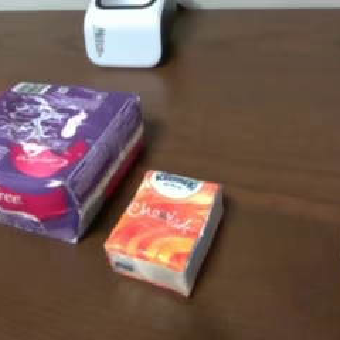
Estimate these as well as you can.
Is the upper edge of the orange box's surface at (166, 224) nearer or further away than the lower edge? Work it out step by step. Normal (right, down, forward): (-0.07, -0.67, -0.74)
Result: further away
